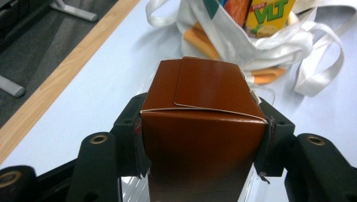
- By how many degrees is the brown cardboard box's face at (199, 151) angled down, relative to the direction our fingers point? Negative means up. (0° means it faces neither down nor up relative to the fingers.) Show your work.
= Normal (right, down, forward): x=-0.05, y=0.49, z=-0.87
Fingers: x=0.00, y=-0.30, z=0.95
Result: 12
